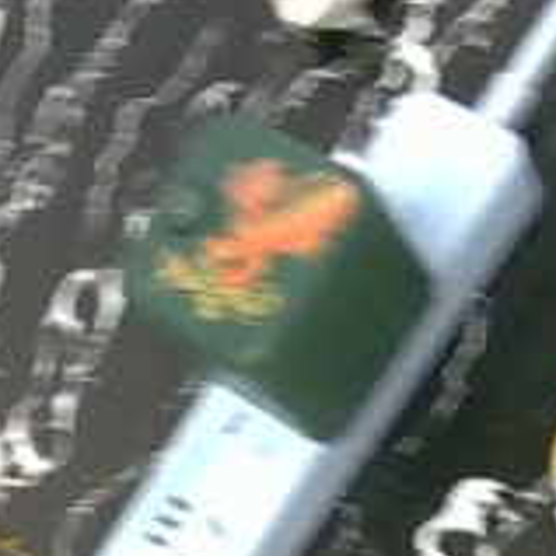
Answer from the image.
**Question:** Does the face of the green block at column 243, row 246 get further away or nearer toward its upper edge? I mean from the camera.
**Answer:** Further away.

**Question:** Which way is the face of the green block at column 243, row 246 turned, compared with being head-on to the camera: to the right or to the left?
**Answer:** Left.

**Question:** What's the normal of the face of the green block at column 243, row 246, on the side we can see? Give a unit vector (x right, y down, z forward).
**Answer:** x=-0.41, y=-0.43, z=-0.81

